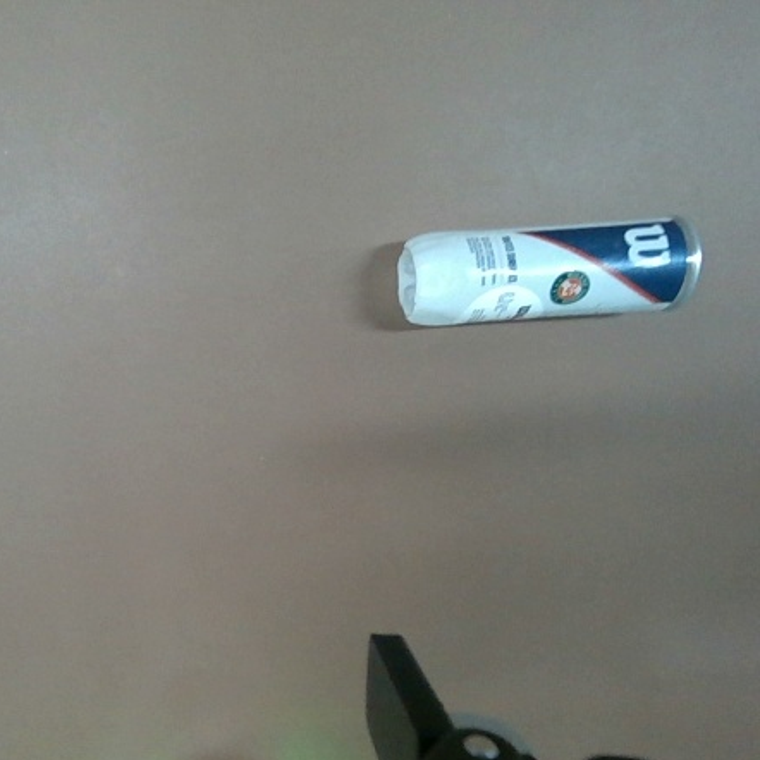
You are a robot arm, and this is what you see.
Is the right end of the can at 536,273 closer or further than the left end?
further

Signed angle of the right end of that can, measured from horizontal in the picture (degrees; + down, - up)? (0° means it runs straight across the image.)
-5

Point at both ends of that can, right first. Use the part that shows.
701,259 and 398,285

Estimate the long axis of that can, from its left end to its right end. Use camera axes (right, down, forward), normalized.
(0.98, -0.08, 0.20)

